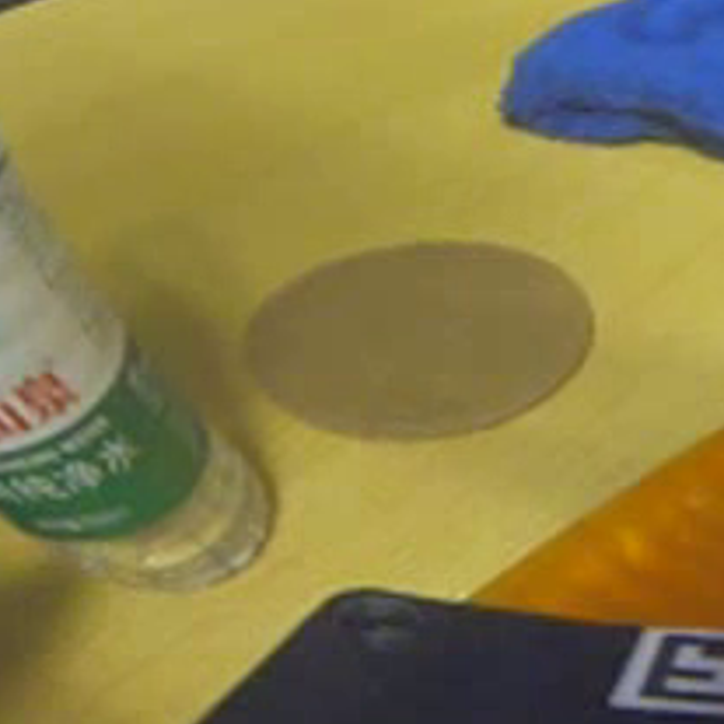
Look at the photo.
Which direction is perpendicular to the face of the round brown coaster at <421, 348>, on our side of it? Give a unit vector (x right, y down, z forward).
x=-0.31, y=-0.72, z=-0.63

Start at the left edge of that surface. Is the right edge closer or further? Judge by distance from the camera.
Closer.

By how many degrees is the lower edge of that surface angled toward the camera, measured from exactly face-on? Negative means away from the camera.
49

